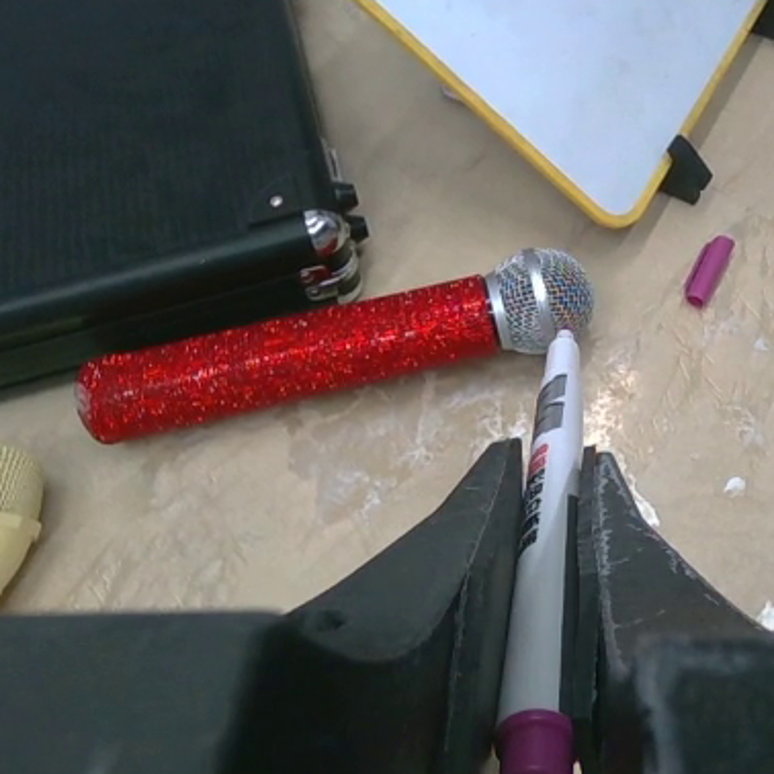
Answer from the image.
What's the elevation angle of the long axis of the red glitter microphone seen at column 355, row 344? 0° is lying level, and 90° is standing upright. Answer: 3 degrees
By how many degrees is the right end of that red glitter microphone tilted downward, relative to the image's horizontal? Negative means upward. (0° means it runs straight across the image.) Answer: -14
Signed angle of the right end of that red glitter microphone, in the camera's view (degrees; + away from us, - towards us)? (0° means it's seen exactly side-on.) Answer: -12
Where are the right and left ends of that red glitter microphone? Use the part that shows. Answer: column 591, row 285 and column 79, row 413
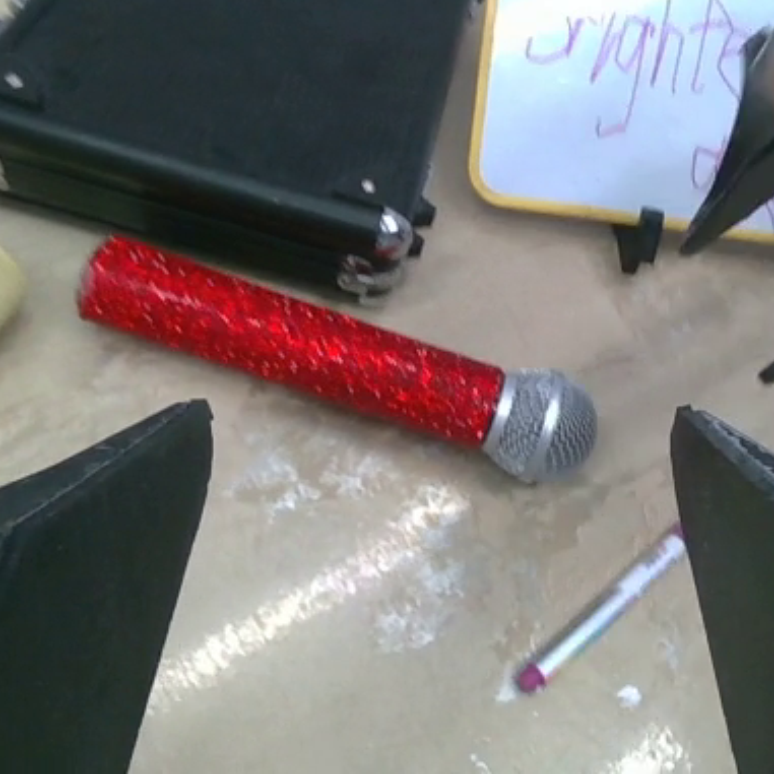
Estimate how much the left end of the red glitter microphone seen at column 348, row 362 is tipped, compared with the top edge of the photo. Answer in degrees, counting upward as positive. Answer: 20
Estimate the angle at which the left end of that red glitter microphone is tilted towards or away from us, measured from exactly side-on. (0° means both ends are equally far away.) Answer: 6 degrees away from us
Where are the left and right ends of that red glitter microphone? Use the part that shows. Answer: column 86, row 267 and column 591, row 450
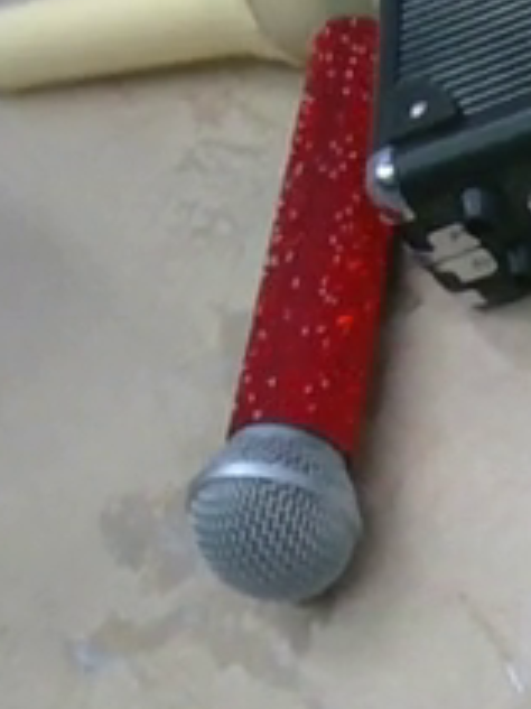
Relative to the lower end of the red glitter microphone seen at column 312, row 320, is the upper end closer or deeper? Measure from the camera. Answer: Deeper
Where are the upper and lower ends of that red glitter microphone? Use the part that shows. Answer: column 360, row 15 and column 269, row 599
